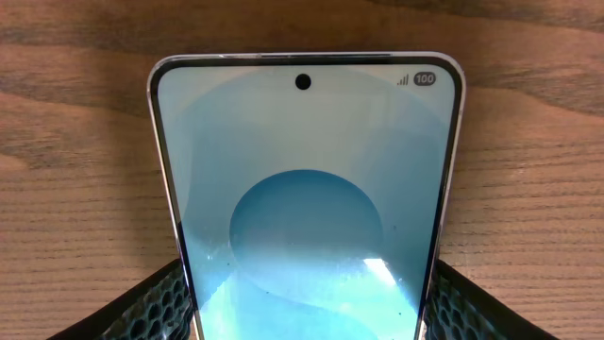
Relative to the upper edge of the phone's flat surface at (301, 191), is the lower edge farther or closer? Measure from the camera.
farther
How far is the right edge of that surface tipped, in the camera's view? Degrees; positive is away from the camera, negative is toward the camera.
-3
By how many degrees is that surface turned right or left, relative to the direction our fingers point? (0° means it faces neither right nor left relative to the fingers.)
left by 2°
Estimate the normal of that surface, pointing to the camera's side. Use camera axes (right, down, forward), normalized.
[-0.05, 0.35, -0.93]
